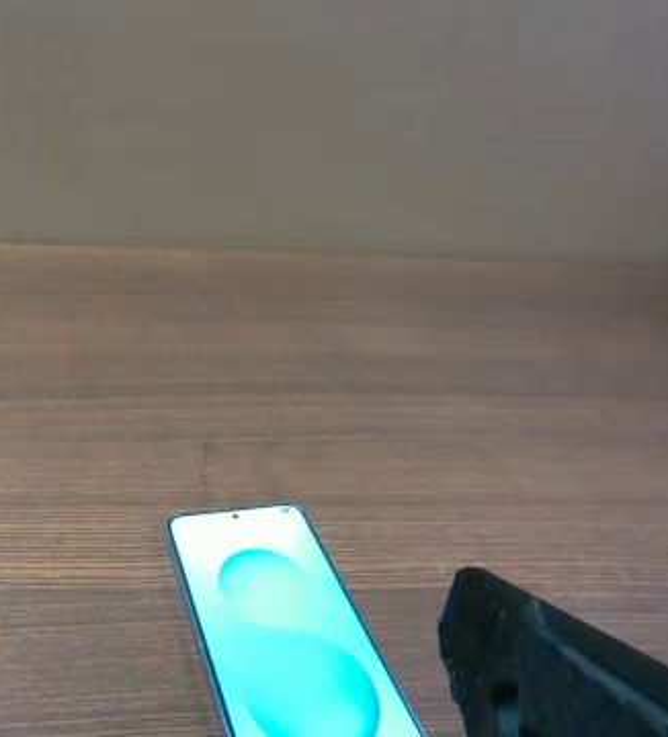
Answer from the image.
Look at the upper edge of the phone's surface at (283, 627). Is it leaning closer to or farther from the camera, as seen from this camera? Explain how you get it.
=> Normal (right, down, forward): [0.20, -0.84, -0.51]
Result: Farther.
